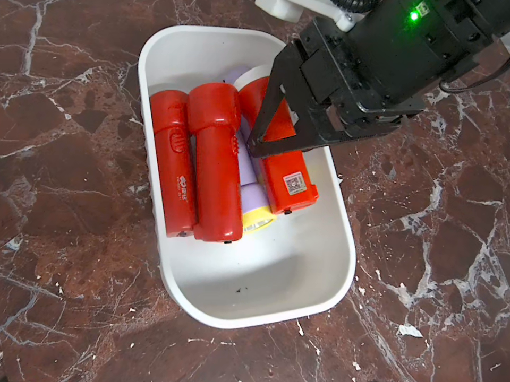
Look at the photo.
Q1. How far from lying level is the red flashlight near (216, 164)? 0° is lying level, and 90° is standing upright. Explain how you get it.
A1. Ends: lower (221, 242); upper (212, 83)
Axis, upper to lower (right, down, forward): x=0.07, y=0.99, z=-0.13
Up: x=0.42, y=-0.34, z=-0.84
Result: 11°

